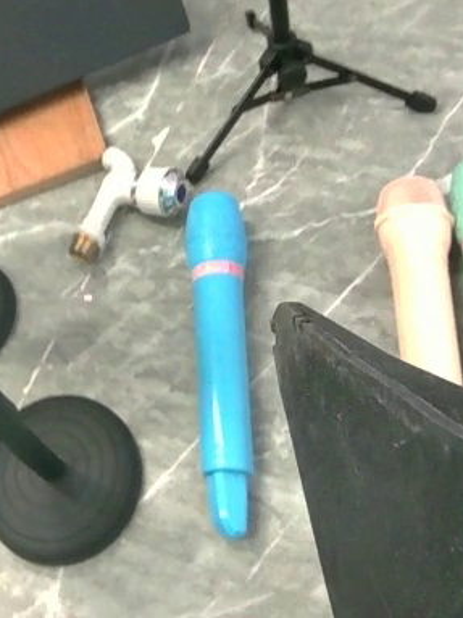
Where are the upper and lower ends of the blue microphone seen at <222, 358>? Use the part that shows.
<211, 192> and <232, 538>

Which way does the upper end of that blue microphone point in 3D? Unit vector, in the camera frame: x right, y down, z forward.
(-0.06, -0.91, 0.40)

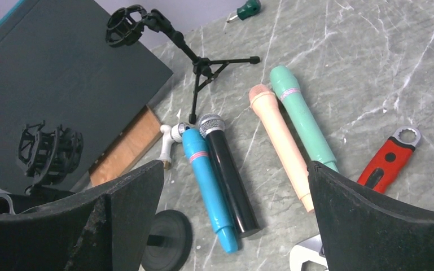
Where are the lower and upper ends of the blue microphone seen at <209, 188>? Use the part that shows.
<233, 252> and <188, 129>

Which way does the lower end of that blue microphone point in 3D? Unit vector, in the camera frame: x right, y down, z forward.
(0.33, 0.76, -0.55)

